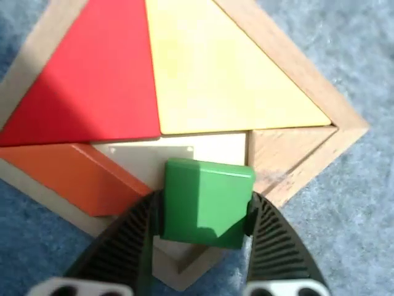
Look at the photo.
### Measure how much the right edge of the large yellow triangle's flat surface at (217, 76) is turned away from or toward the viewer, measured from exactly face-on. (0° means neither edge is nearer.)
away from the viewer by 4 degrees

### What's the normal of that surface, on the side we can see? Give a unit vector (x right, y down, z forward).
[-0.01, 0.33, -0.94]

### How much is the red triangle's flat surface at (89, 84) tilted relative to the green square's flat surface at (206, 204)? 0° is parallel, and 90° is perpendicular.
5 degrees

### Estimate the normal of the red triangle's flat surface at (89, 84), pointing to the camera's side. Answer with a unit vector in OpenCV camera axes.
[-0.04, 0.33, -0.94]

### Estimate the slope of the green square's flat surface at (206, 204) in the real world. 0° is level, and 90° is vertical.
7 degrees

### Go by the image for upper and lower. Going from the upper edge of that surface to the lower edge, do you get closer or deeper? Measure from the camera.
deeper

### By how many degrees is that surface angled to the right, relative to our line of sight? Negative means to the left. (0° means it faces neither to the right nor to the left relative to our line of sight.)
-3

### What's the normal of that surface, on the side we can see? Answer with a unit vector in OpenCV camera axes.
[-0.08, 0.26, -0.96]

